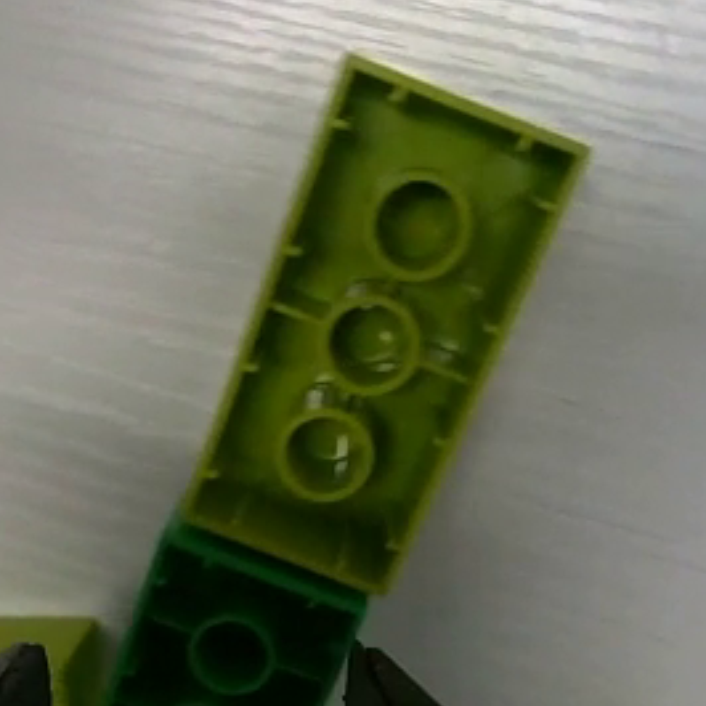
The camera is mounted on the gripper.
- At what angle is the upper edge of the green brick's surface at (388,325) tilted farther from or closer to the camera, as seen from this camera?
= 9° closer.
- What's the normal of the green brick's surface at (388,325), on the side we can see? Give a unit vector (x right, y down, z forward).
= (-0.09, 0.18, -0.98)
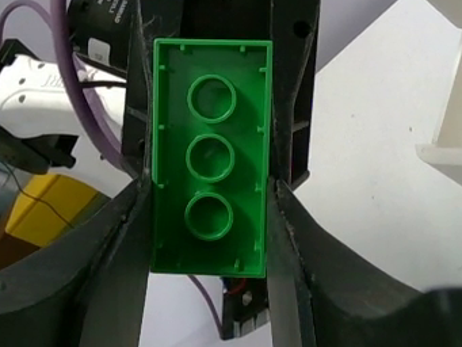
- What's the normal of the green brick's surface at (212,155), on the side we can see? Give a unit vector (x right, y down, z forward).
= (-0.02, 0.06, -1.00)
